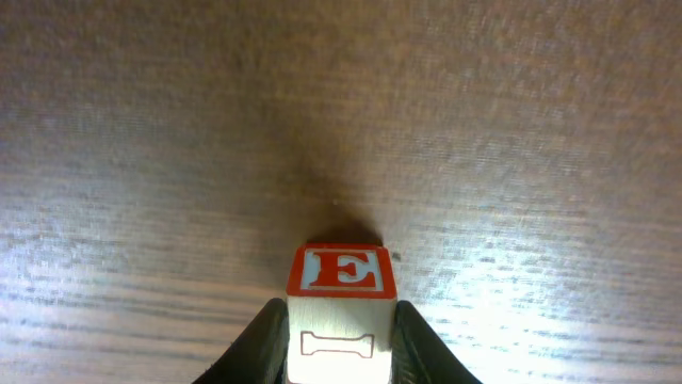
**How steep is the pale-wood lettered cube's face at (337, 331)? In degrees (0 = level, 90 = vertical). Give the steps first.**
Normal (right, down, forward): x=0.01, y=0.21, z=-0.98
Up: x=0.00, y=0.33, z=-0.94
Result: 7°

